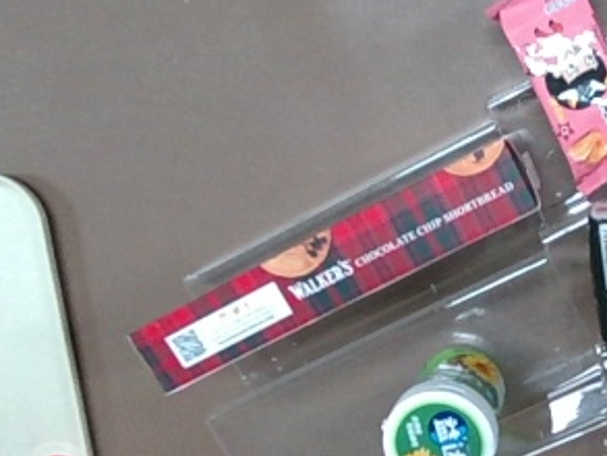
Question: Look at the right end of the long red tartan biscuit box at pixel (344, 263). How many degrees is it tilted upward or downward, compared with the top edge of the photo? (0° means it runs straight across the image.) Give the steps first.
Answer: Ends: right (527, 168); left (147, 366)
Result: upward by 28°

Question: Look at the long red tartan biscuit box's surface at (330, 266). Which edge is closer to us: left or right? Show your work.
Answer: Normal (right, down, forward): [-0.29, 0.18, -0.94]
Result: the right edge

